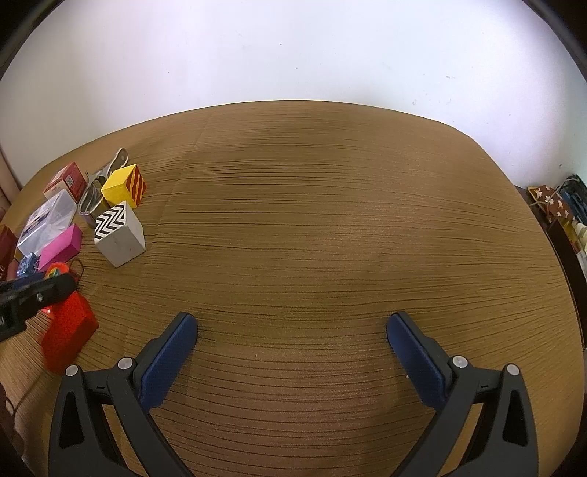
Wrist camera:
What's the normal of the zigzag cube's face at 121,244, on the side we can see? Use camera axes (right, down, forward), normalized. x=0.51, y=0.68, z=-0.53
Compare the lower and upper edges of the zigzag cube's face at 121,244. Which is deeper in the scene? The lower edge.
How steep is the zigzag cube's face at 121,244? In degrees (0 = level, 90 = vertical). 90°.
